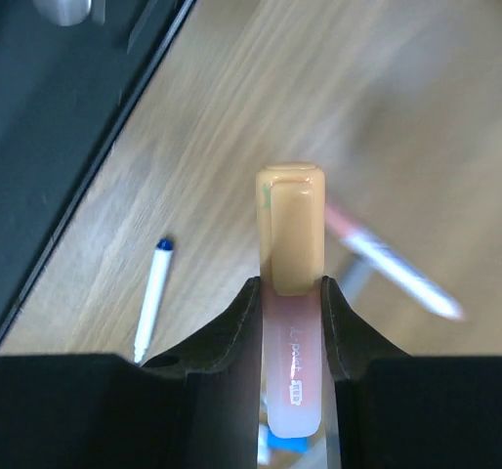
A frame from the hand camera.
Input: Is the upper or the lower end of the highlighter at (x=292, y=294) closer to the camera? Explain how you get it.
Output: Ends: lower (x=294, y=437); upper (x=290, y=163)
Axis, upper to lower (right, down, forward): [0.04, 0.96, 0.28]
Result: Upper
